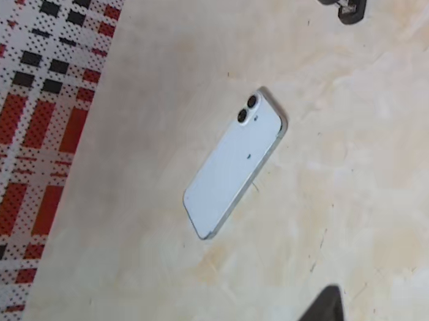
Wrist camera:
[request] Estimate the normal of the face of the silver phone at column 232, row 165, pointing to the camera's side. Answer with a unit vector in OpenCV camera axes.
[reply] (-0.81, -0.17, -0.56)
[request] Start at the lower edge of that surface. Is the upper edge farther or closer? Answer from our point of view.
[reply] Farther
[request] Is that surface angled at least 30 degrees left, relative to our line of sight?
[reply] Yes
